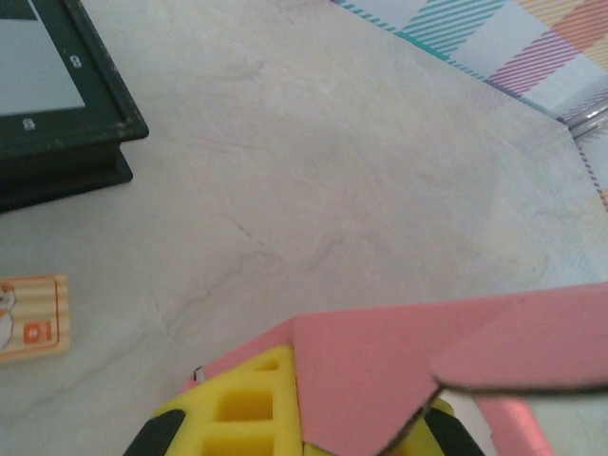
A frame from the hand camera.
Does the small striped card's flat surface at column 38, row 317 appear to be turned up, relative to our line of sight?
yes

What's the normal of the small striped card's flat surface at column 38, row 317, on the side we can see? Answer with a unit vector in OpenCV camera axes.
(0.53, -0.39, -0.75)

